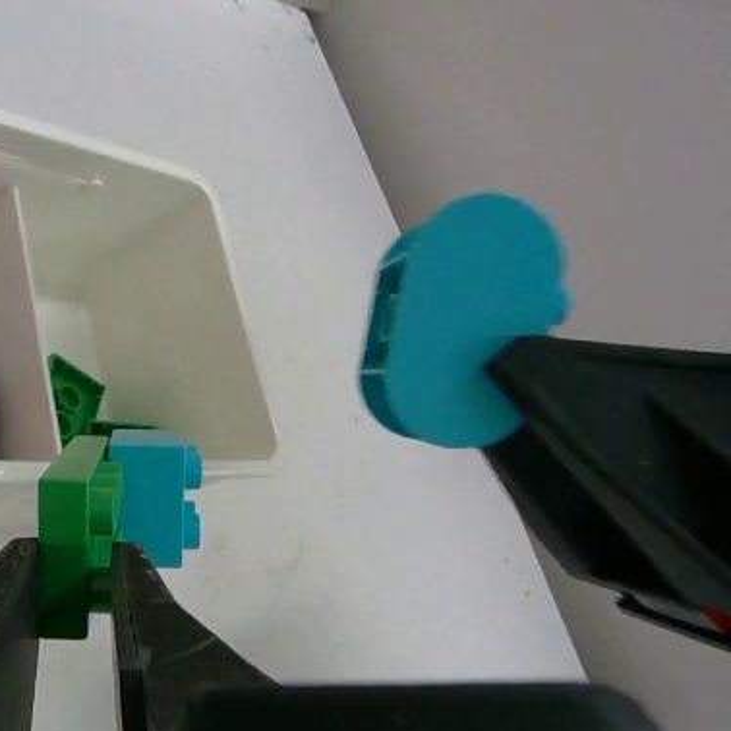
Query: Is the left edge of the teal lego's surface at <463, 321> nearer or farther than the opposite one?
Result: nearer
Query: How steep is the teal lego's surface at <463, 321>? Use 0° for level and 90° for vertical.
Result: 49 deg
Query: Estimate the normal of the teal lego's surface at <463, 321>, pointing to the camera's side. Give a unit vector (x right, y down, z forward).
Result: [0.26, 0.04, -0.97]
